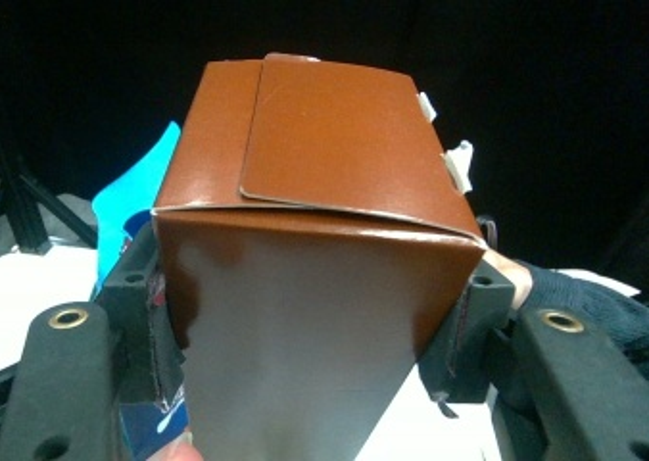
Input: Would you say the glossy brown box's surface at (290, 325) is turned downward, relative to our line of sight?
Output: yes
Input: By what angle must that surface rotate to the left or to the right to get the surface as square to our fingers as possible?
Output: turn it 5° right
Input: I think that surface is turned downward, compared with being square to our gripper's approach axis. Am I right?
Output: yes
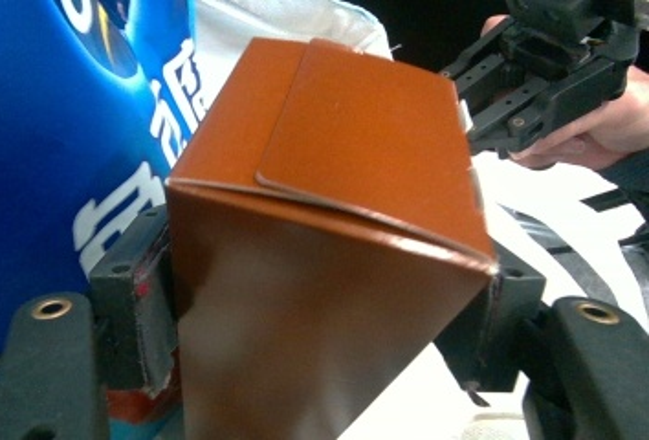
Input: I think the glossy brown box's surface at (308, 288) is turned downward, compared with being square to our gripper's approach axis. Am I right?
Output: yes
